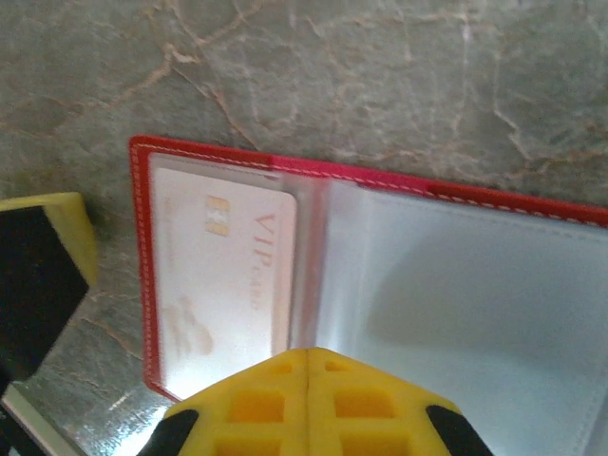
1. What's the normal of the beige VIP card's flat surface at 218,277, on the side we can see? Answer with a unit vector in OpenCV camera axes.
[-0.50, 0.22, -0.84]
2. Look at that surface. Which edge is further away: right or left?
left
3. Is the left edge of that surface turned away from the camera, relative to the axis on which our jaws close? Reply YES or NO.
YES
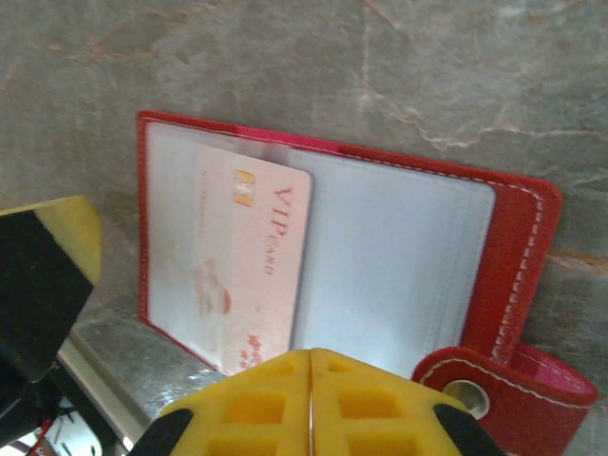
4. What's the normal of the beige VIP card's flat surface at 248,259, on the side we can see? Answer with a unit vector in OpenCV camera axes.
[-0.59, 0.18, -0.79]
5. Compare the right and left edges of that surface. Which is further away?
left
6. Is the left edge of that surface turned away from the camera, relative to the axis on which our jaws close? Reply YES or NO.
YES
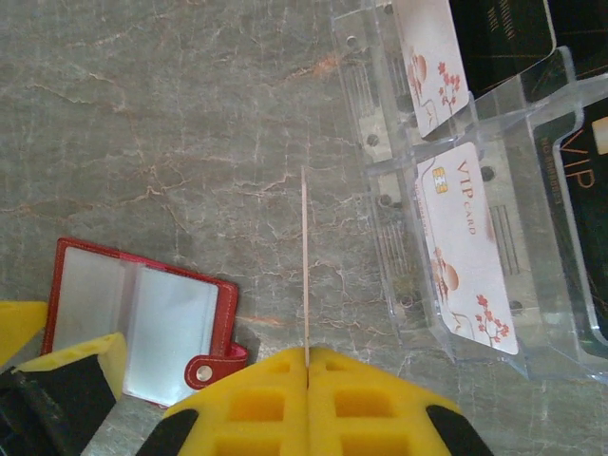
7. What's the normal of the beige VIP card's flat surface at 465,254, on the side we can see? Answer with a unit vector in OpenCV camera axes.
[-0.96, 0.19, -0.22]
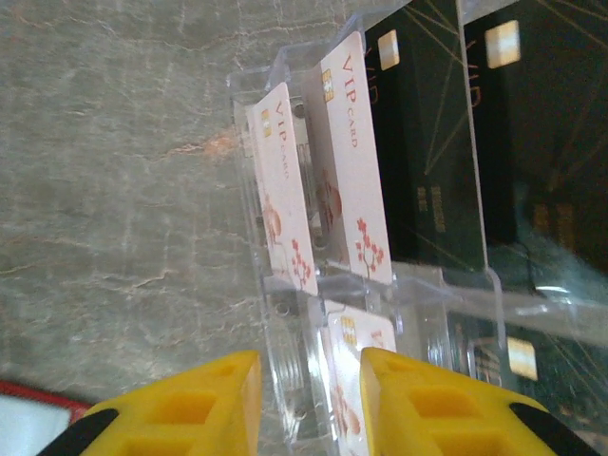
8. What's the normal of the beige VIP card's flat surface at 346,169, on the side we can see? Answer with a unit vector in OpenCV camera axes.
[-0.92, 0.18, -0.35]
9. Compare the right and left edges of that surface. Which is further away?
left
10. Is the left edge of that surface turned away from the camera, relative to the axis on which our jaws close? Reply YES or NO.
YES
